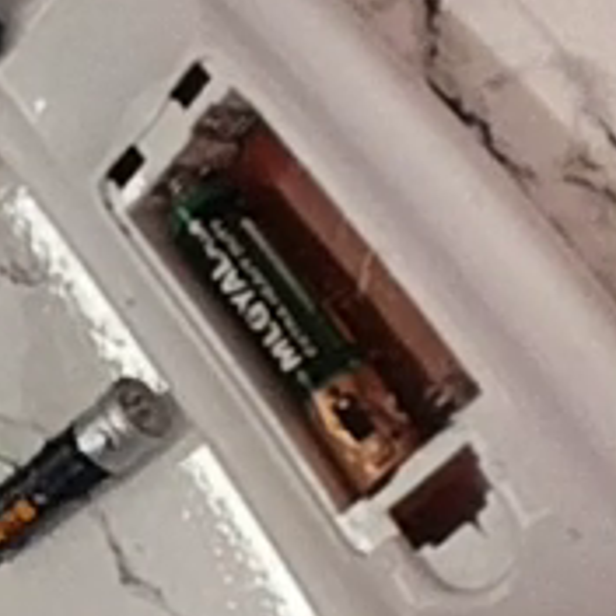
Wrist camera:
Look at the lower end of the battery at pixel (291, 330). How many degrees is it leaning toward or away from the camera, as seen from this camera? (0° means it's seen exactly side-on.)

18° toward

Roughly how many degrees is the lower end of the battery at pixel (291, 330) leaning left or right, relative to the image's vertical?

37° right

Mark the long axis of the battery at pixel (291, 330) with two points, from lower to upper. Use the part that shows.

(396, 473) and (181, 190)

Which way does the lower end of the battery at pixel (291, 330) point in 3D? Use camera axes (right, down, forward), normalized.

[0.59, 0.74, -0.31]

